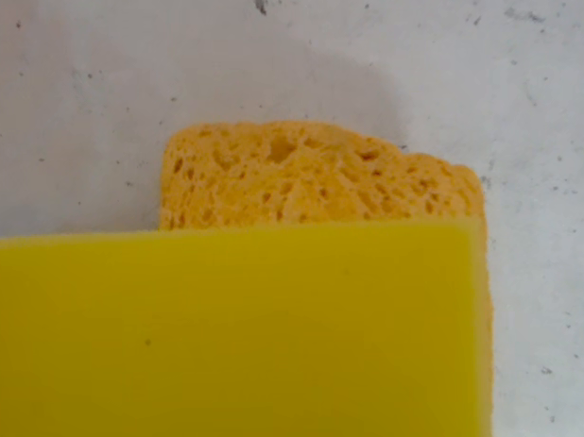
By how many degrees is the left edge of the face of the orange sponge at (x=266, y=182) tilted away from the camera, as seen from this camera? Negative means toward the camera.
-6
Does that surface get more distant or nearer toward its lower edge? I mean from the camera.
nearer
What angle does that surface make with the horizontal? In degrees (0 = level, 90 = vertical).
7°
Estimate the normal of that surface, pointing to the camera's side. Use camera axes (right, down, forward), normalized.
(0.13, -0.15, -0.98)
